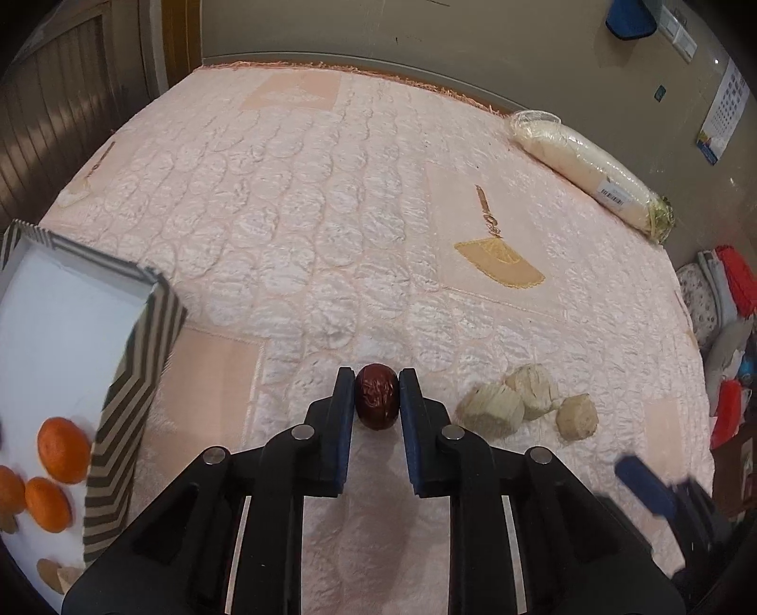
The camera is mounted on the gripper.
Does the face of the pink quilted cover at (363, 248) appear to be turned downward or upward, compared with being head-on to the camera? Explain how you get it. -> Normal (right, down, forward): (0.21, -0.46, -0.86)
Result: Up
